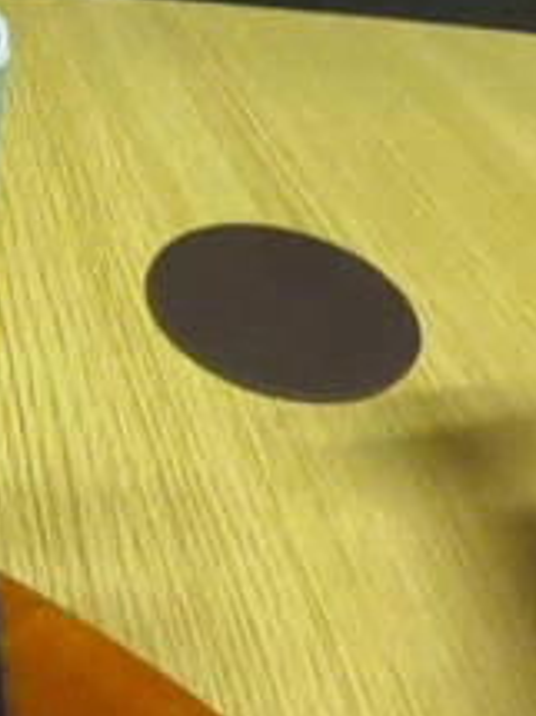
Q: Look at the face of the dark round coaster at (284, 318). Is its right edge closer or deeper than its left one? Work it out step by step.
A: Normal (right, down, forward): (0.28, -0.71, -0.65)
Result: Deeper.
